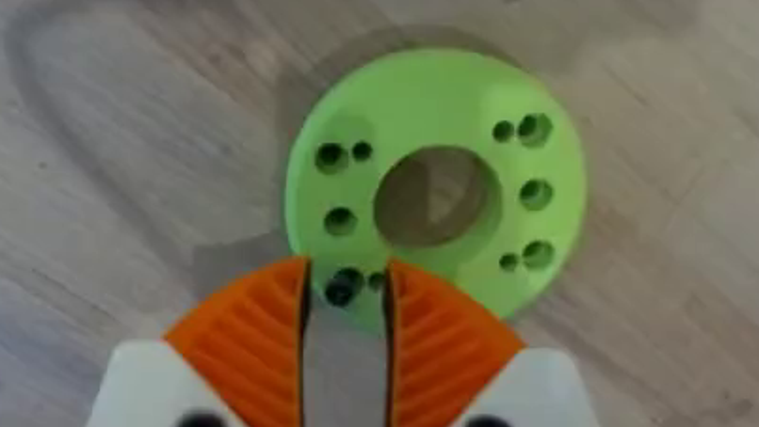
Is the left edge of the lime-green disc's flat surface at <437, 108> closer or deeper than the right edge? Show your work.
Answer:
Normal (right, down, forward): x=0.13, y=0.27, z=-0.95
Result: Closer
